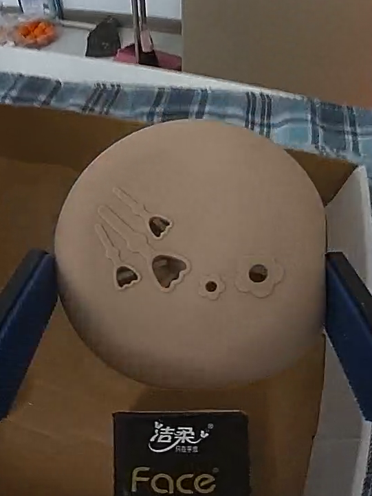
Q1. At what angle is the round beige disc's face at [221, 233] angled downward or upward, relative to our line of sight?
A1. up by 18°

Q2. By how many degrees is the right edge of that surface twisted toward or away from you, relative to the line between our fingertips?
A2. toward by 6°

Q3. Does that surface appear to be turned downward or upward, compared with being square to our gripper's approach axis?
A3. up

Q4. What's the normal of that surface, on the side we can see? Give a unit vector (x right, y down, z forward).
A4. x=-0.10, y=-0.28, z=-0.96

